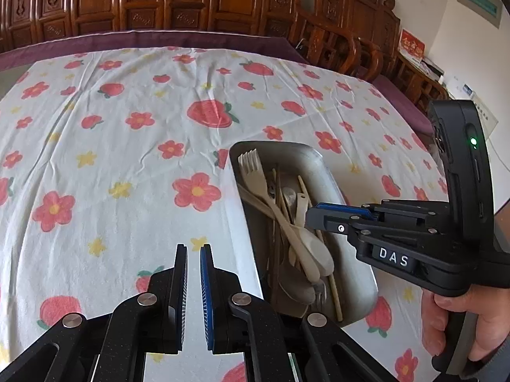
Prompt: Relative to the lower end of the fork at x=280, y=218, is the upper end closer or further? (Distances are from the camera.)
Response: further

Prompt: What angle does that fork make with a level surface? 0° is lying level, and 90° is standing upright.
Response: 4°

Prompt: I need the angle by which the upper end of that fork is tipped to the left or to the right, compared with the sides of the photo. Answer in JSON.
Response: {"direction": "left", "degrees": 32}

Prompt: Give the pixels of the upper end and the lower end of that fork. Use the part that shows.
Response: x=238, y=156 and x=318, y=282

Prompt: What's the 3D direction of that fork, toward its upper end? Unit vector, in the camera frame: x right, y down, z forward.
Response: x=-0.52, y=-0.79, z=0.33

